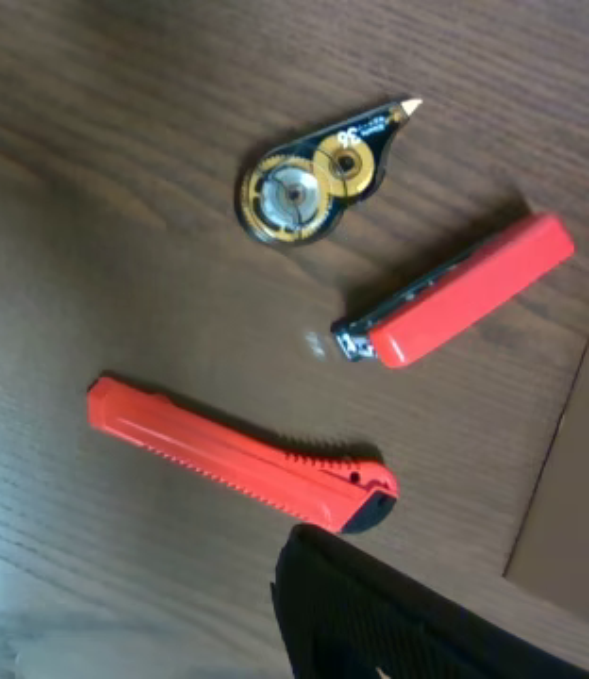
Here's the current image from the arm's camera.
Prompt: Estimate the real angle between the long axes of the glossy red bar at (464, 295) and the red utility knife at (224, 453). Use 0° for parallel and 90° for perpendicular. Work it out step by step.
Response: Ends: right (565, 223); left (378, 357)
Axis, left to right (right, down, forward): (0.70, -0.54, 0.47)
Other ends: right (388, 522); left (87, 396)
Other axis, left to right: (0.84, 0.39, 0.37)
Result: 56 degrees

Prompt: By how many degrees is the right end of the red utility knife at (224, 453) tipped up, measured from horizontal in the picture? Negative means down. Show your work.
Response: Ends: right (388, 522); left (87, 396)
Result: -23

